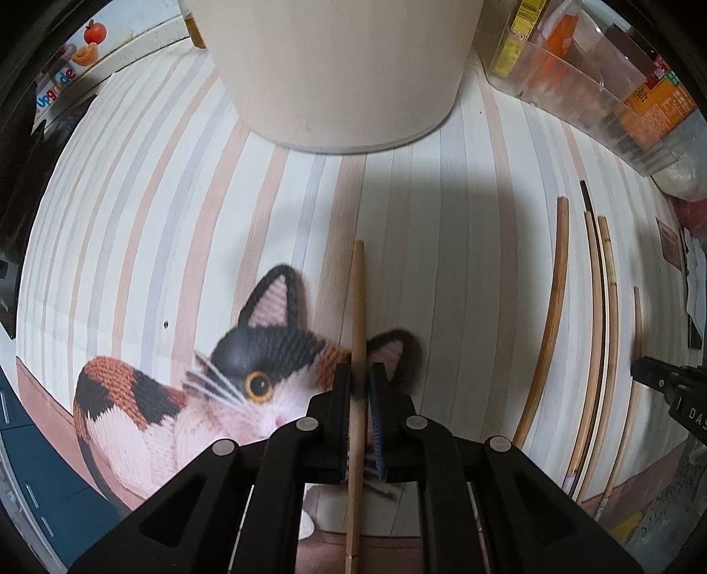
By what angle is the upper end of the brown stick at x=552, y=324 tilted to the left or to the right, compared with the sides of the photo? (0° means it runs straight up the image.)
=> right by 11 degrees
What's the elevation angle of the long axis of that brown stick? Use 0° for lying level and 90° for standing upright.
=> 0 degrees
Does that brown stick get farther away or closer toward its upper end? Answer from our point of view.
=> farther away
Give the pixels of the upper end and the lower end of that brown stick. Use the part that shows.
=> x=562, y=196 and x=515, y=446
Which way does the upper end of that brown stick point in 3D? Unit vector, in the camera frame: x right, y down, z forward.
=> x=0.31, y=-0.94, z=0.15
